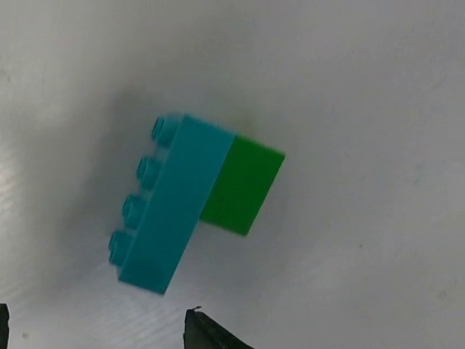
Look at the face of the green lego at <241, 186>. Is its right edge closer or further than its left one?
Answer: Further
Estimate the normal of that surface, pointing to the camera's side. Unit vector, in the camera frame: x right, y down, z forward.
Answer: [0.25, 0.16, -0.95]
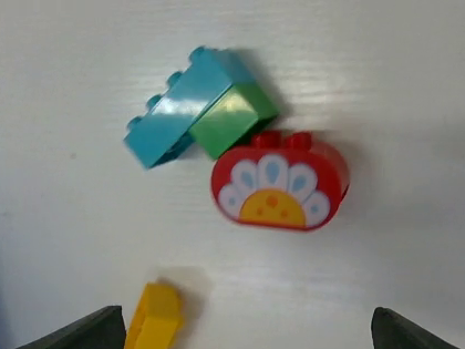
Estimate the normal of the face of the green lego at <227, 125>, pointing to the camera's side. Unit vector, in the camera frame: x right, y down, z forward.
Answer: [-0.35, 0.20, -0.91]
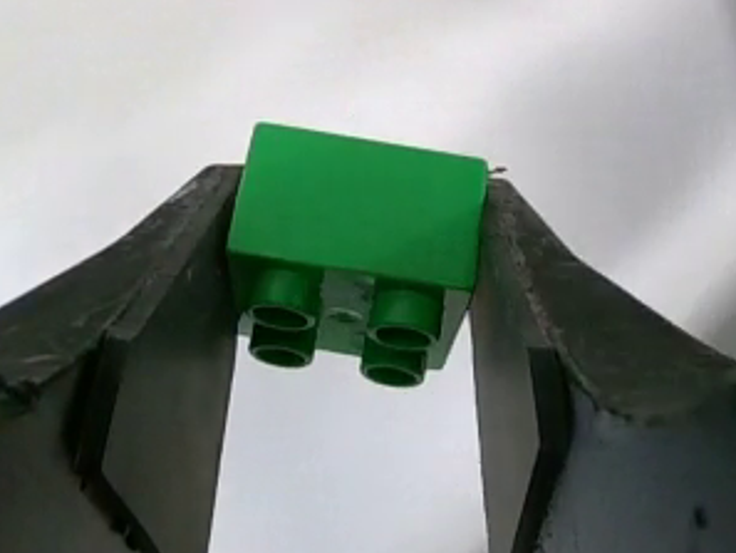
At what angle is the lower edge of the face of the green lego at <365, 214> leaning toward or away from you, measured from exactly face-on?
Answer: Toward me by 24 degrees
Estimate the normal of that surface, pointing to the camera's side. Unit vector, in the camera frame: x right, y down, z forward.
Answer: [0.10, -0.35, -0.93]
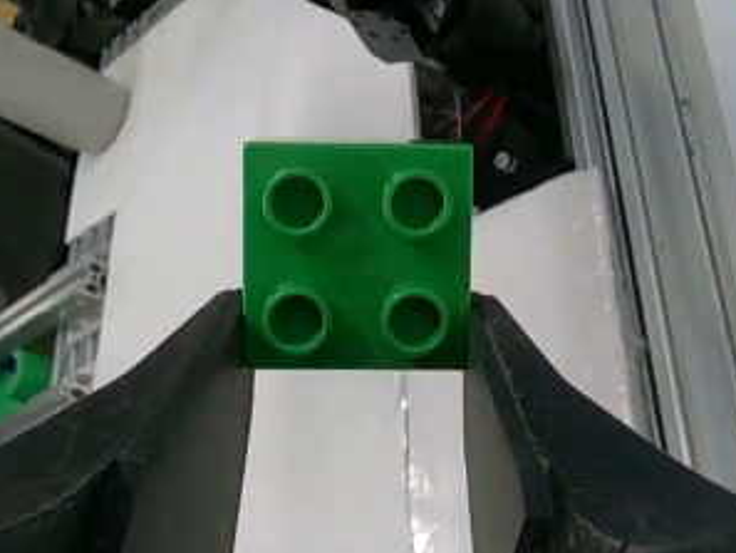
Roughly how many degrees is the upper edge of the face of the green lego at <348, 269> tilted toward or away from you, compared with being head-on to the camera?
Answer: Toward me by 8 degrees
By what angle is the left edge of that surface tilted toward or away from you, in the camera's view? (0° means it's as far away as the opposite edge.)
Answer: Away from me by 2 degrees
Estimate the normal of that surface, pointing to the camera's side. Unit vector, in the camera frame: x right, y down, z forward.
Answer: [-0.02, 0.14, -0.99]
